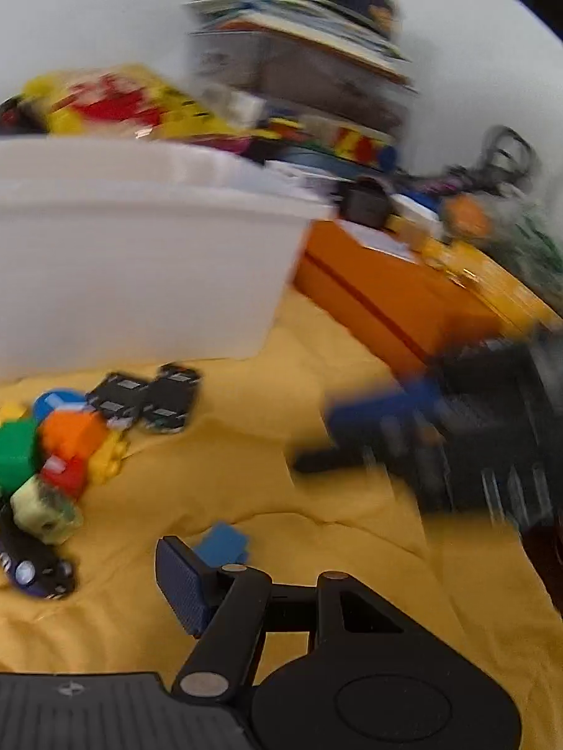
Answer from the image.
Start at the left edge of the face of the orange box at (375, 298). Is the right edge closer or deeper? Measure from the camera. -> Closer
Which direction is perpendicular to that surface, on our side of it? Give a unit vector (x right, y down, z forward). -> (-0.74, 0.01, -0.68)
